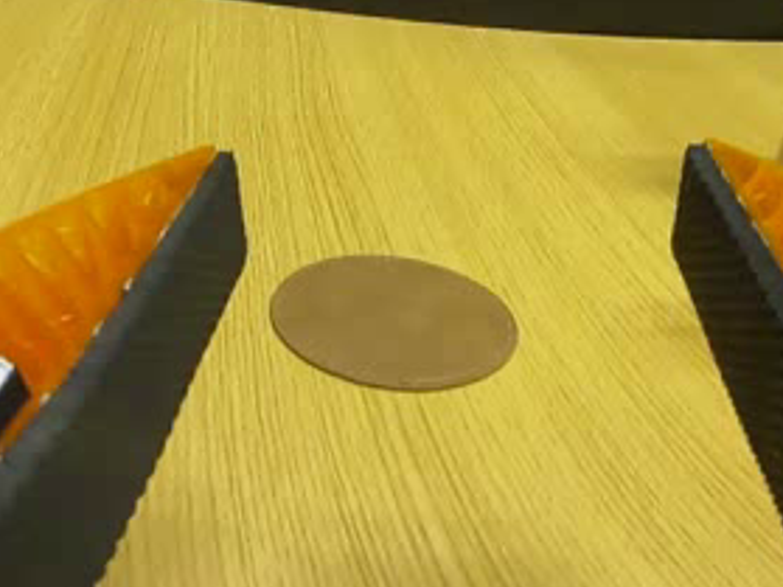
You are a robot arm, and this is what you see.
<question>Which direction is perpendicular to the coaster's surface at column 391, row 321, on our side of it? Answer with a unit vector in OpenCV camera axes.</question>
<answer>(0.18, -0.74, -0.64)</answer>
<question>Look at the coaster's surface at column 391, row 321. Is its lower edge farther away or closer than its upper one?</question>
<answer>closer</answer>
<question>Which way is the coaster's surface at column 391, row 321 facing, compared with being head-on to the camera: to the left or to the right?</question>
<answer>right</answer>
